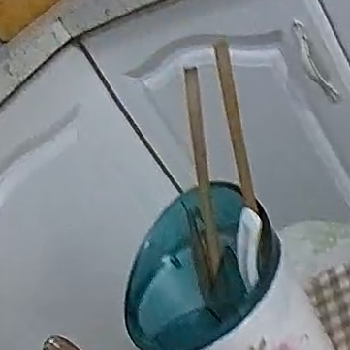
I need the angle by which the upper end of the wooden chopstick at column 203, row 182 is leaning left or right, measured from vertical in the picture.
7 degrees left.
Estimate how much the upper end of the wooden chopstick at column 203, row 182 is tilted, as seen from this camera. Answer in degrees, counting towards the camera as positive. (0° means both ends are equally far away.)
7
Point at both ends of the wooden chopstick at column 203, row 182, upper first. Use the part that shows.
column 191, row 67 and column 220, row 298
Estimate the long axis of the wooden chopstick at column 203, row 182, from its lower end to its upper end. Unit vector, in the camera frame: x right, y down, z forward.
[-0.13, -0.99, -0.10]
